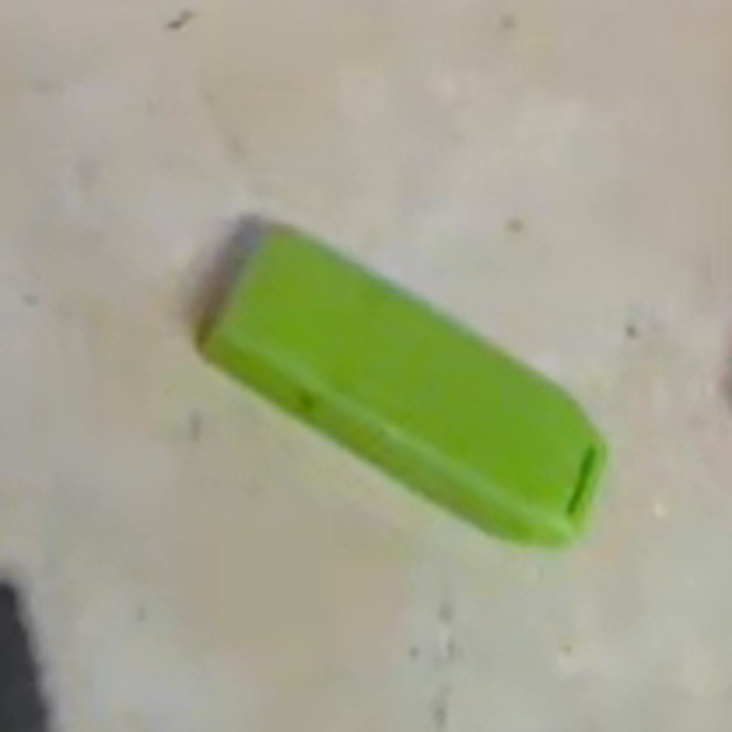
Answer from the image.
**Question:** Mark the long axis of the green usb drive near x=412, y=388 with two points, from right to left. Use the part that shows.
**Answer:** x=594, y=501 and x=229, y=273

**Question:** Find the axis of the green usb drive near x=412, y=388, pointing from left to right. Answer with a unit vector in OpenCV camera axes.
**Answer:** (0.85, 0.51, 0.14)

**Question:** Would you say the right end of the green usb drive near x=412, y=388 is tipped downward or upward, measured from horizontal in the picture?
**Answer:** downward

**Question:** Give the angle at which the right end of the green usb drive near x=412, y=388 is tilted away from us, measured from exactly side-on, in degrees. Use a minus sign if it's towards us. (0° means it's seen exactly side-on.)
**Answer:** 9

